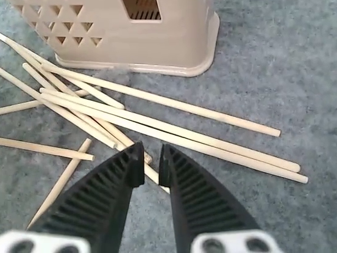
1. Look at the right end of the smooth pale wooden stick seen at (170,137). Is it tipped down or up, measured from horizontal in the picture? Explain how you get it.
Ends: right (307,182); left (40,96)
Result: down
